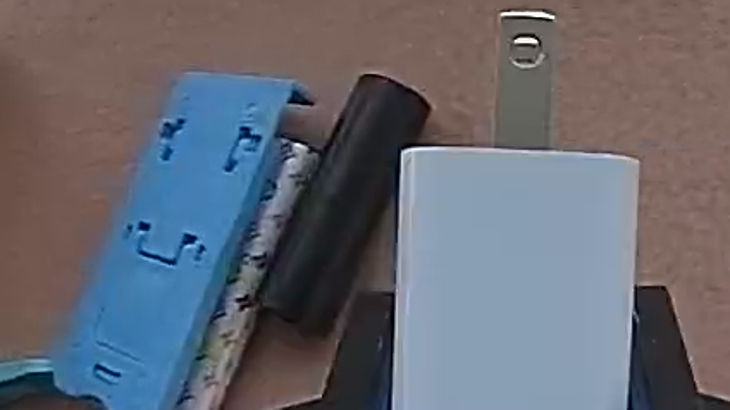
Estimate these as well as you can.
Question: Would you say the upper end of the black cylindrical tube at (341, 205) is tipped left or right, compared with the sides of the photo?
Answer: right

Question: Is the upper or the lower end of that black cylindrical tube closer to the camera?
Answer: lower

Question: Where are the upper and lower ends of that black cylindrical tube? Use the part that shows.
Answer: (396, 80) and (288, 330)

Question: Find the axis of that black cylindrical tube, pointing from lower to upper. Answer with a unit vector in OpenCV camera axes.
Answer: x=0.39, y=-0.91, z=0.15

